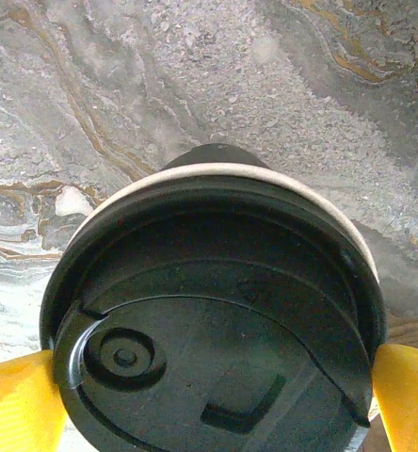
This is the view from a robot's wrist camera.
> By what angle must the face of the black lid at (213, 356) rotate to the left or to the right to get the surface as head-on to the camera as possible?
Turn it right by 4°.
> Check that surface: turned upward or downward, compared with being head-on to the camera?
Down.
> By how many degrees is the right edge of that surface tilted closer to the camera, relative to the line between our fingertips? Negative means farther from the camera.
2
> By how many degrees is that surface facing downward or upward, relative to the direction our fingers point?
Up by 3°.
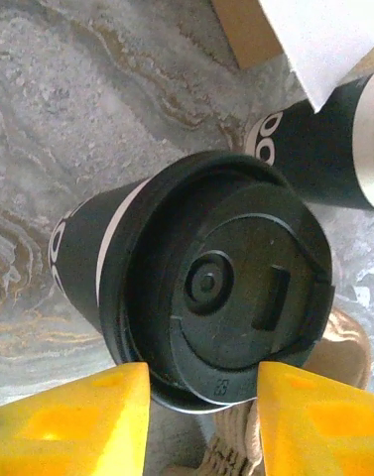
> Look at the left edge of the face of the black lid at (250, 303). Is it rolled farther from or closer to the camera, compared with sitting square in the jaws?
Closer.
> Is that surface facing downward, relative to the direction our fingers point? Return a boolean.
False
